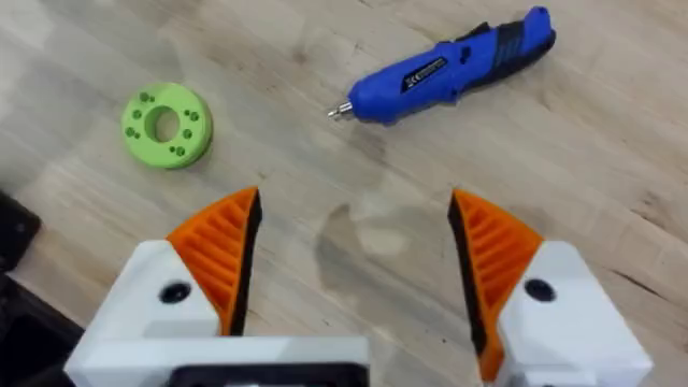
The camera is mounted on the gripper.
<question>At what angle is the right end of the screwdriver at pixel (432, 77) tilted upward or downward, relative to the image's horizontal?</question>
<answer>21 degrees upward</answer>
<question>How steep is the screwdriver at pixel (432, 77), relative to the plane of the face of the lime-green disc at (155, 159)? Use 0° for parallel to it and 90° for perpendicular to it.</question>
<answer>1 degree</answer>
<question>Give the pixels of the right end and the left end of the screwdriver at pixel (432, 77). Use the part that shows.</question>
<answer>(554, 29) and (329, 117)</answer>
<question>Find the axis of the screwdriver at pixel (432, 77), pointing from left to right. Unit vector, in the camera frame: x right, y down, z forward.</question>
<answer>[0.93, -0.36, -0.05]</answer>
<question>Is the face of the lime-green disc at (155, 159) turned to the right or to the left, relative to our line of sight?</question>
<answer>to the left</answer>
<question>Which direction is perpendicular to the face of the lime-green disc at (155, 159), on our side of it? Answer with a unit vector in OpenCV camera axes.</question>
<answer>[-0.08, -0.01, -1.00]</answer>
